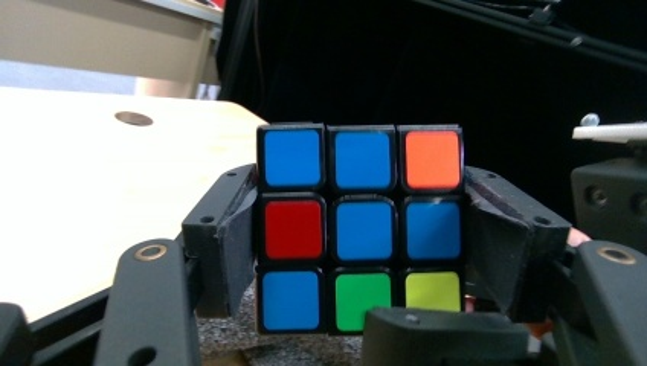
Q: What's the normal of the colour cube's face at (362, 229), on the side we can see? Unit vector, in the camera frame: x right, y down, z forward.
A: [0.00, -0.08, -1.00]
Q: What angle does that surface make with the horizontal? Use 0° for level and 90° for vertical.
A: 62 degrees
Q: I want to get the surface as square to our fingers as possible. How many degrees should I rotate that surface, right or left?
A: 0 degrees
